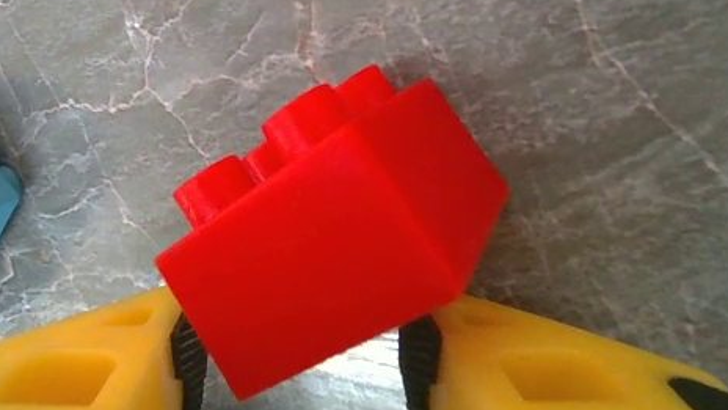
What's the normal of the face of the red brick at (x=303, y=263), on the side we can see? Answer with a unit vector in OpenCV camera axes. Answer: (-0.26, 0.37, -0.89)
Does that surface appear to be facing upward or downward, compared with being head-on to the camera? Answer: down
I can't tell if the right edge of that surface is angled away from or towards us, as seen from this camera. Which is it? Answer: towards
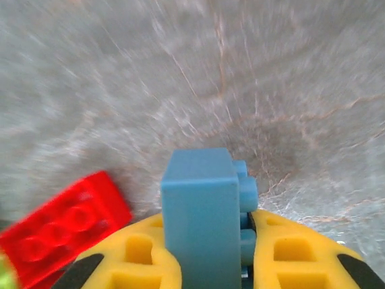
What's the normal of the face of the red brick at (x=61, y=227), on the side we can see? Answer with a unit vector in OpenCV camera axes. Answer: (-0.22, 0.15, -0.96)
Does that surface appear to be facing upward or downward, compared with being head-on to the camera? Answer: down
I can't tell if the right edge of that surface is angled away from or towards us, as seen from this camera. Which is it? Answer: towards
